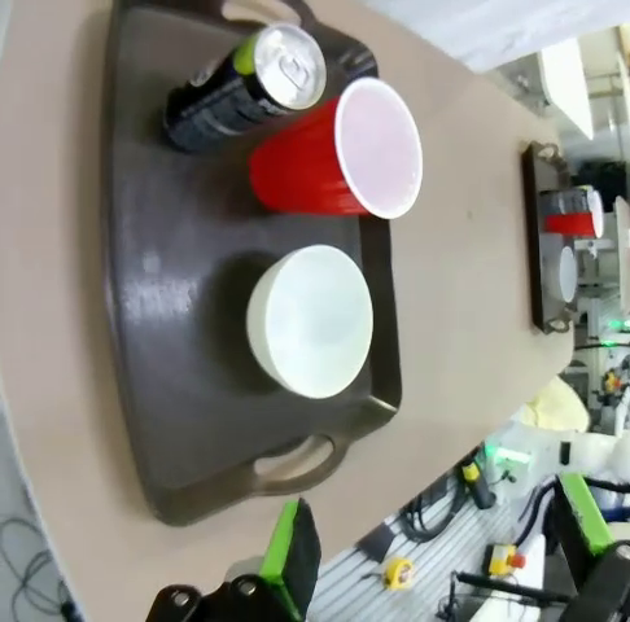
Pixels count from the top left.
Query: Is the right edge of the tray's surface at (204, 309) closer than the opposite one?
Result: no
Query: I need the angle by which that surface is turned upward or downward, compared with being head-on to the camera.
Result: 0°
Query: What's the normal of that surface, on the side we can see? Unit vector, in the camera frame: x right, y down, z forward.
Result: (0.71, 0.00, -0.71)
